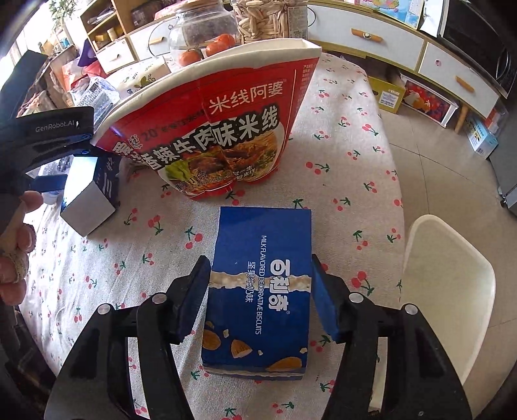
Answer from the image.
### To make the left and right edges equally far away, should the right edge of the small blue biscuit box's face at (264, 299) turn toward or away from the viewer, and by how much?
Turn it 2 deg away from the viewer

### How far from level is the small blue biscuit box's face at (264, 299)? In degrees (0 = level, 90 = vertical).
7 deg

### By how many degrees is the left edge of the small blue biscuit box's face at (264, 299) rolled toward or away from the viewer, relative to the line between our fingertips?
4 deg away from the viewer

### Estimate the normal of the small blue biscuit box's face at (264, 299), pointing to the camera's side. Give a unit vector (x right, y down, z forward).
[-0.07, -0.53, -0.85]

